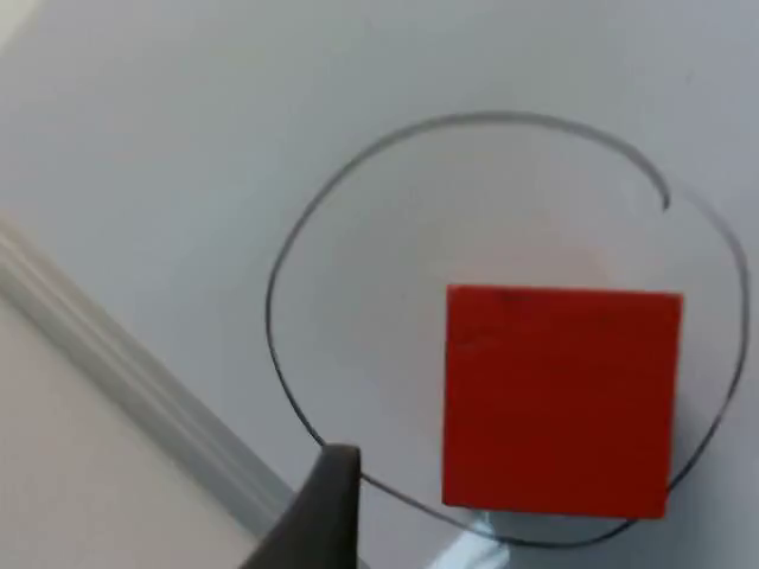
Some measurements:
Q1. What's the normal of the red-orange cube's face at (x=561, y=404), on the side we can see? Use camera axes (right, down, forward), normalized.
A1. x=-0.12, y=0.10, z=-0.99

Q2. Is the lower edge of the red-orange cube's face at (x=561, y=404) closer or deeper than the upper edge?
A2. Deeper

